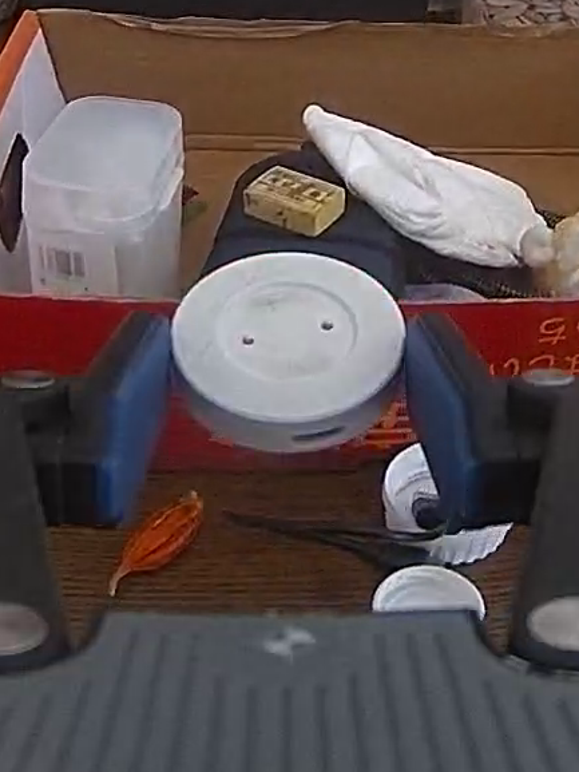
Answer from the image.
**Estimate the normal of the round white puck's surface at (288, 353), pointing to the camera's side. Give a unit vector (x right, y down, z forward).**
(0.01, -0.53, -0.84)

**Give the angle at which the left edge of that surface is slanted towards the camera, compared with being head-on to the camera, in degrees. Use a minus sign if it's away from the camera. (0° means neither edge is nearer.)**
0

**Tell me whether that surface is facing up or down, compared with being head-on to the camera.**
up

